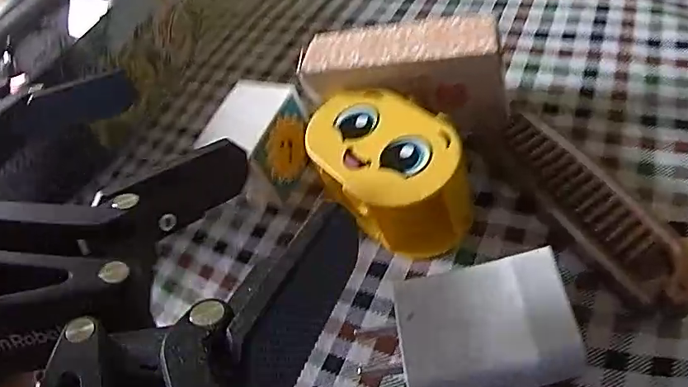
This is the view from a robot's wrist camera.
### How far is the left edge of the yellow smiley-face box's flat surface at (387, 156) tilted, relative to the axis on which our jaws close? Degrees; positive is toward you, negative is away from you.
-3

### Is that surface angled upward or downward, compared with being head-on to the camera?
upward

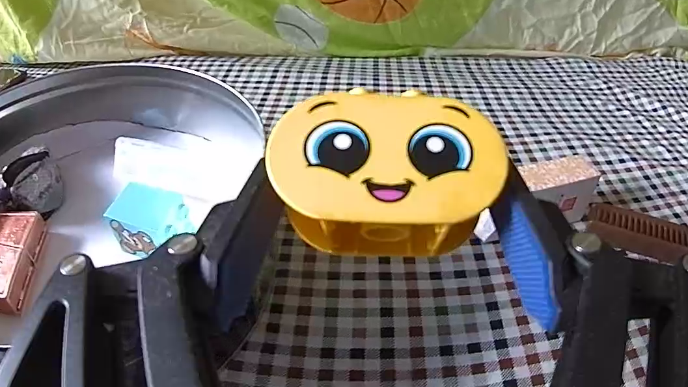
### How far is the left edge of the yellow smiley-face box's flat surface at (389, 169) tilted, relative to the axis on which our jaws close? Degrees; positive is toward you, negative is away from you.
2

